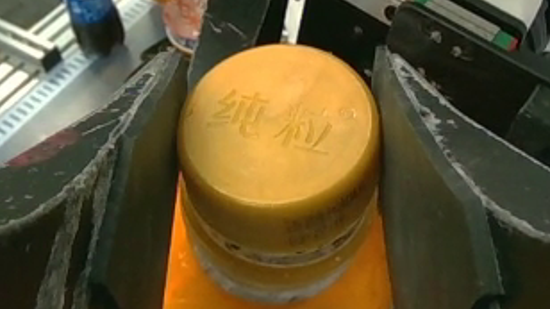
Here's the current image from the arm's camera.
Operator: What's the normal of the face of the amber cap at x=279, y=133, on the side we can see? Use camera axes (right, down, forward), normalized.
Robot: [-0.04, -0.57, -0.82]
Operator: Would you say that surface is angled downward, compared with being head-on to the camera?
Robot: No
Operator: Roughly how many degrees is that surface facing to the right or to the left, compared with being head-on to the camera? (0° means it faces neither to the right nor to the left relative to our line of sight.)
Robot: 3° to the left
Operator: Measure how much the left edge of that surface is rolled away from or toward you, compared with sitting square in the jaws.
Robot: 2° away from me
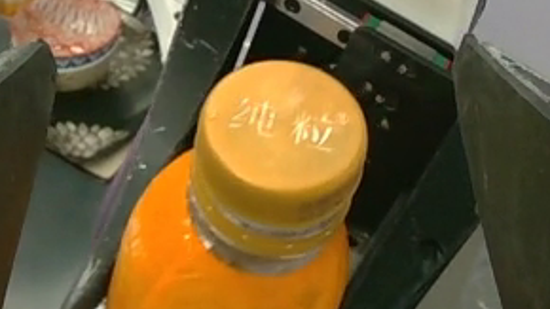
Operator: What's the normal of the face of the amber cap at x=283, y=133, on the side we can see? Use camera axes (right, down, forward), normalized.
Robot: [0.14, -0.58, -0.80]
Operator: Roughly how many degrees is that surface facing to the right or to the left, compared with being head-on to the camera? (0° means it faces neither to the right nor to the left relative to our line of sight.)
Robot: 10° to the right
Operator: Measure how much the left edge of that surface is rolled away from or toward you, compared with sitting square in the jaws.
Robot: 7° toward me
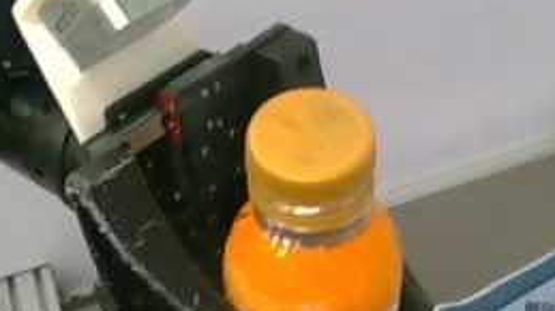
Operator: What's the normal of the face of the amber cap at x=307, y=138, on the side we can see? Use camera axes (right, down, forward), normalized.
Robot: [-0.07, -0.65, -0.75]
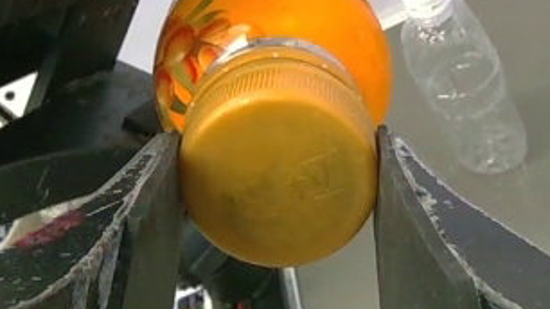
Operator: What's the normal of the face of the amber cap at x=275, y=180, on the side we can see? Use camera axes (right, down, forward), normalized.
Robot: [-0.03, 0.50, -0.87]
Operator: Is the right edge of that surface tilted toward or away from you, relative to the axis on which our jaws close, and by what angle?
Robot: 1° toward me
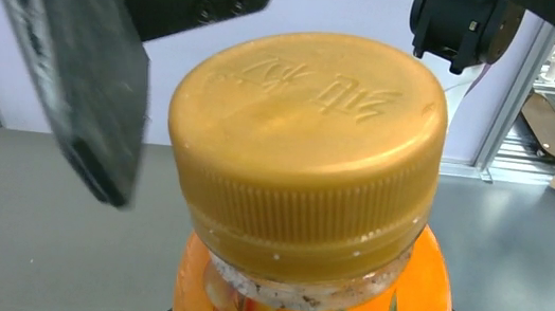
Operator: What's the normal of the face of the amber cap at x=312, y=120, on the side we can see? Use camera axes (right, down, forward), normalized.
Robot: [-0.05, -0.75, -0.66]
